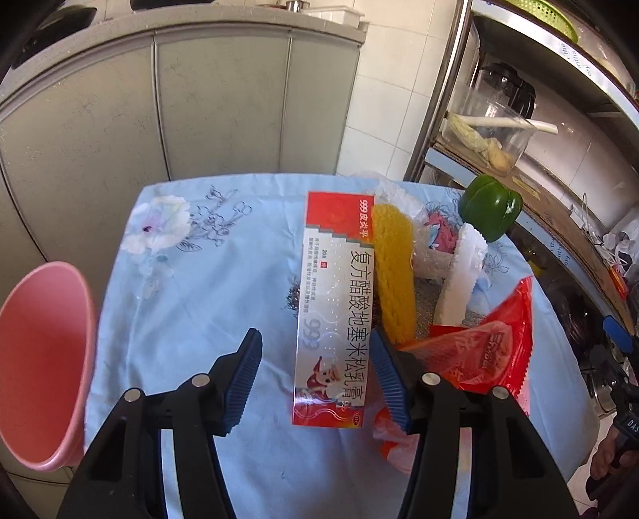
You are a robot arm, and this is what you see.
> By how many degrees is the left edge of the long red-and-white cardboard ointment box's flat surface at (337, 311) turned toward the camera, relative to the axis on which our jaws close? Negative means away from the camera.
-8
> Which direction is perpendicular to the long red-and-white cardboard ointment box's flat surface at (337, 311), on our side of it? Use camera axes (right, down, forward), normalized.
x=-0.11, y=-0.24, z=-0.96
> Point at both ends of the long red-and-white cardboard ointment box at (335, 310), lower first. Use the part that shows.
(327, 428) and (341, 192)
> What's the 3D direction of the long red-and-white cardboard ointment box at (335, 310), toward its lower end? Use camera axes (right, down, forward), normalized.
x=-0.06, y=0.97, z=-0.24
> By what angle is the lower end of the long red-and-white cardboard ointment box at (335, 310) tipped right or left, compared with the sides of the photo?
left by 3 deg
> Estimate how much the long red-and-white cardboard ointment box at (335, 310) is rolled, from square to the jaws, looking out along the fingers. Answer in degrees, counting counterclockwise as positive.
-4
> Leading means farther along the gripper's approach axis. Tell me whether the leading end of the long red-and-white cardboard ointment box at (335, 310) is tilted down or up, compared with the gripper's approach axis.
up
